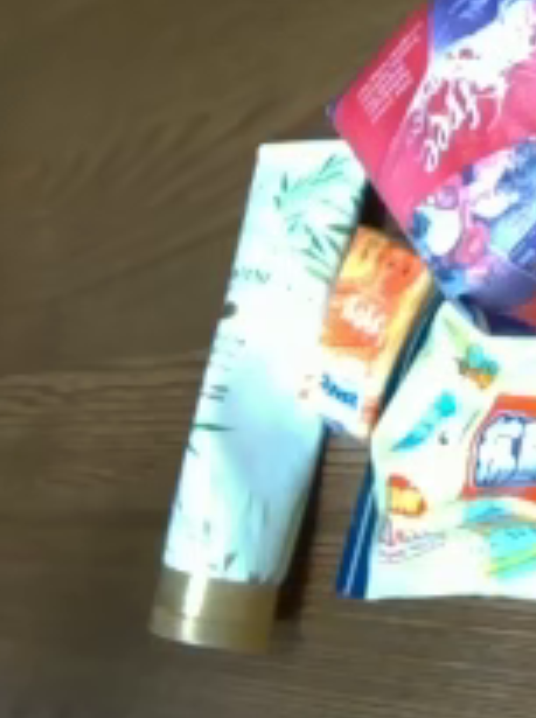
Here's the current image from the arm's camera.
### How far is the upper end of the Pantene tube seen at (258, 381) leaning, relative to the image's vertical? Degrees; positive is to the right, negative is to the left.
11

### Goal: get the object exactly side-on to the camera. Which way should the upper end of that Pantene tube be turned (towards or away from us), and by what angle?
Turn it 3 degrees towards us.

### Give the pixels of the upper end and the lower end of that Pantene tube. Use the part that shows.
(308, 135) and (205, 645)

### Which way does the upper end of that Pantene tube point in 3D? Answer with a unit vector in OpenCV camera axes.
x=0.19, y=-0.98, z=0.07

